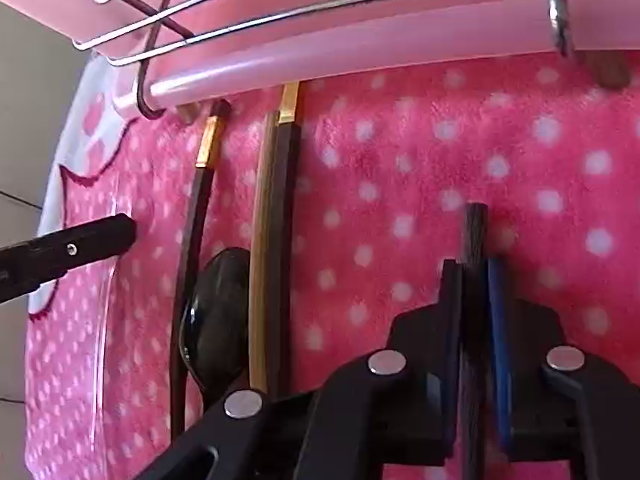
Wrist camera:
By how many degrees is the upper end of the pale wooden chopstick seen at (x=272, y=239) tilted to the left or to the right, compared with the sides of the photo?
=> To the right by 4°.
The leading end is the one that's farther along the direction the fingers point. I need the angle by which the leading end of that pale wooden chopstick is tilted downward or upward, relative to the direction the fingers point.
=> Upward by 54°.
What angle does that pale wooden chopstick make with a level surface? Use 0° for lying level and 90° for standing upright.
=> 1°.
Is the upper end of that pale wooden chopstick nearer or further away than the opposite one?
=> Further away.
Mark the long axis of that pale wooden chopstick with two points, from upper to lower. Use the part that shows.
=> (x=290, y=81) and (x=269, y=398)
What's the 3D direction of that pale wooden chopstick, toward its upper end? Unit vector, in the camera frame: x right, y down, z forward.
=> [0.06, -0.98, 0.18]
